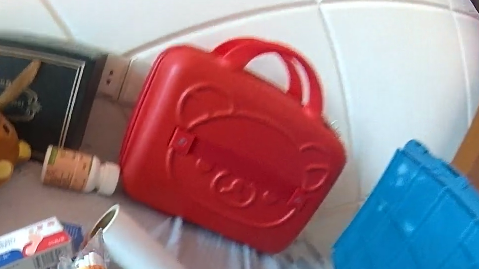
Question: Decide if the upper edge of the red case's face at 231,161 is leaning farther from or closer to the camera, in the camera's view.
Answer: closer

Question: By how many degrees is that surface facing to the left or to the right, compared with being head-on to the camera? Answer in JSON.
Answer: {"direction": "right", "degrees": 11}

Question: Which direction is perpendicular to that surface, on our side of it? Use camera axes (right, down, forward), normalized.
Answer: (0.20, 0.29, -0.93)

